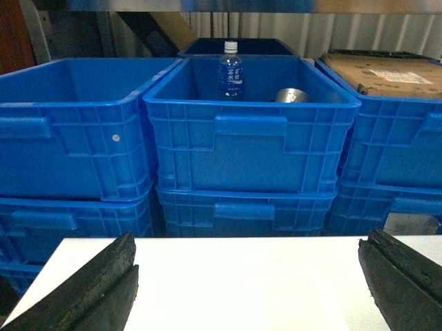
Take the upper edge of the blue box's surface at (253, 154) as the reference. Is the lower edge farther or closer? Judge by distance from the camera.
farther
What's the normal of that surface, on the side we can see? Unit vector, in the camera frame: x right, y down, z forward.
[-0.05, 0.53, -0.85]
